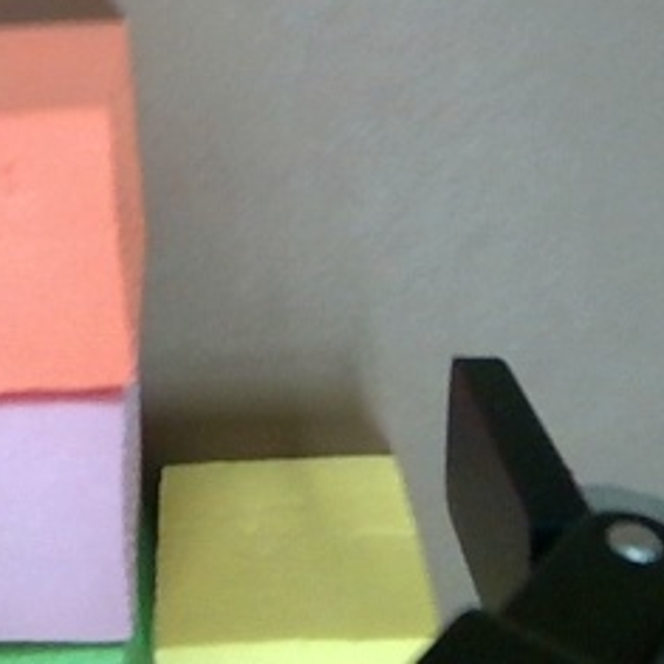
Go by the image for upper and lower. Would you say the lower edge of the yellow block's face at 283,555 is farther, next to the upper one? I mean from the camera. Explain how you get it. Normal (right, down, forward): x=0.02, y=-0.83, z=-0.55
Result: no
